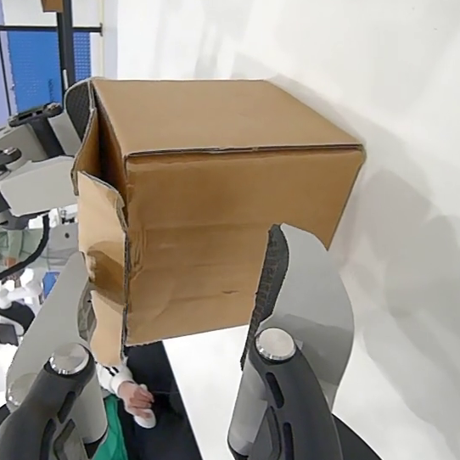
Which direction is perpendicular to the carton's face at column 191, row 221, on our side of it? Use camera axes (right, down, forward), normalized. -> x=0.35, y=0.57, z=-0.74
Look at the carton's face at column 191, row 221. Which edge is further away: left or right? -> The right edge.
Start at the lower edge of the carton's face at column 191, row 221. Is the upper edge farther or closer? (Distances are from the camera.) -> Closer.
